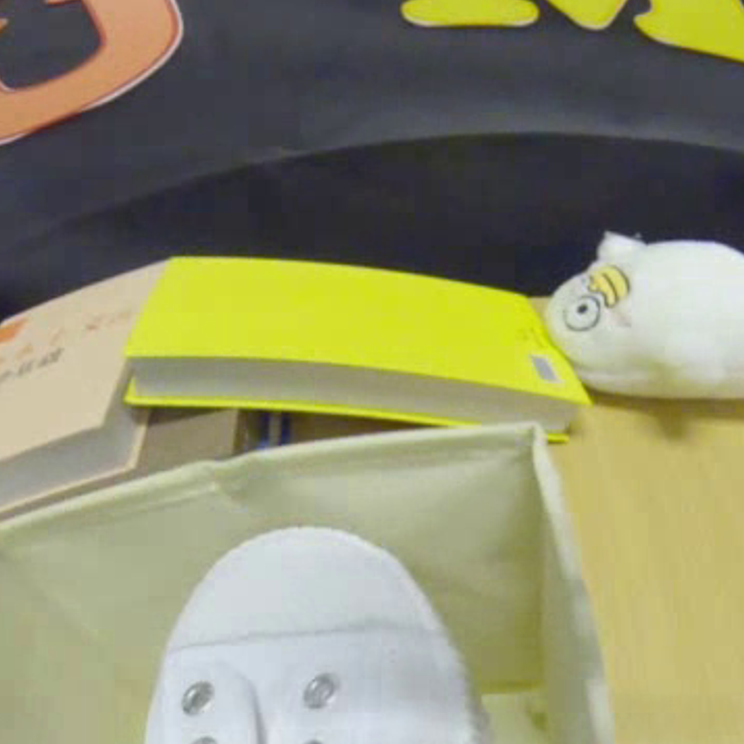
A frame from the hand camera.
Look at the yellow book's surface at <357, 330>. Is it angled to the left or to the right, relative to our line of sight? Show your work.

Normal (right, down, forward): x=0.22, y=-0.81, z=-0.54
Result: Right

